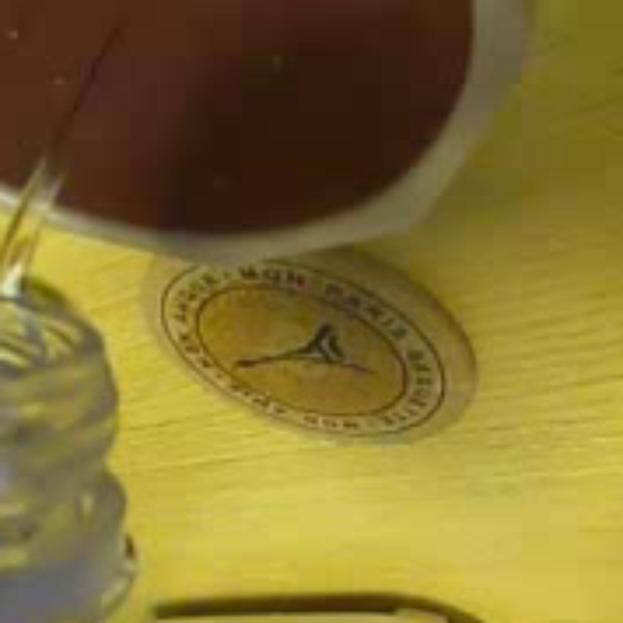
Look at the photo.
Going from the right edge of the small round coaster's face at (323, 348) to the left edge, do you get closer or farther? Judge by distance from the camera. farther
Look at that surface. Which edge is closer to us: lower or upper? upper
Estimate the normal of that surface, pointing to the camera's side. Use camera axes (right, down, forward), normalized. x=-0.35, y=0.73, z=-0.59
